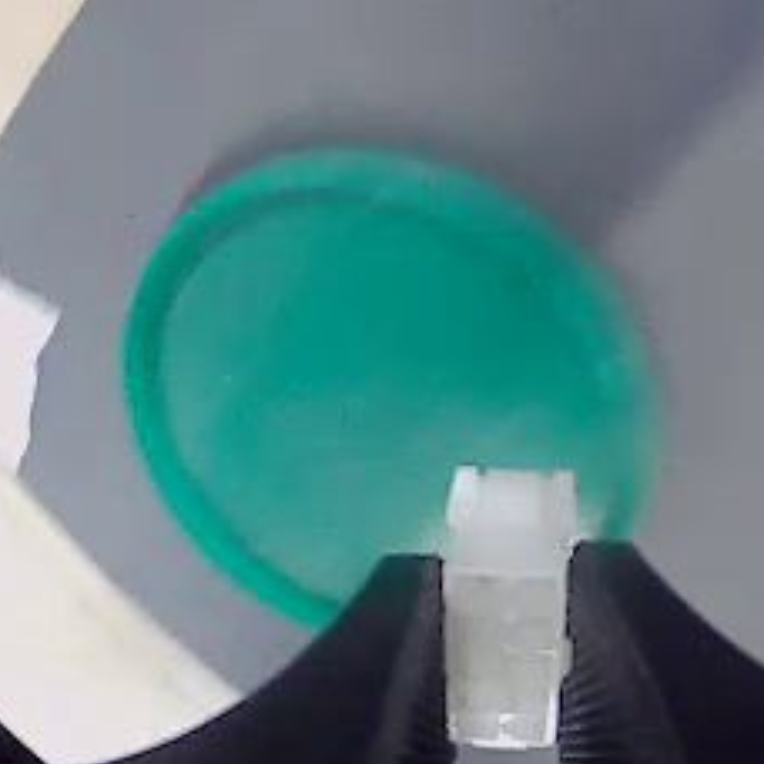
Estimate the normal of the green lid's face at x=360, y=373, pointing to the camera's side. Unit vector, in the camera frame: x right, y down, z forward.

[-0.28, 0.25, -0.93]

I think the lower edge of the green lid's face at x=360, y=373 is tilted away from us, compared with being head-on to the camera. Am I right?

Yes.

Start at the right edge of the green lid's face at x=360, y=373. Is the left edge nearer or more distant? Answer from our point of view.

More distant.

